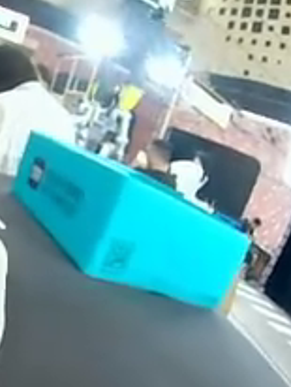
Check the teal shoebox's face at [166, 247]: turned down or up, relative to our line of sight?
Down.
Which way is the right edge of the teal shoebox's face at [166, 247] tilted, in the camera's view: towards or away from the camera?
Away.
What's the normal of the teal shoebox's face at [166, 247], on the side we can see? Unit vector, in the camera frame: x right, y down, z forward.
[0.55, 0.33, -0.77]
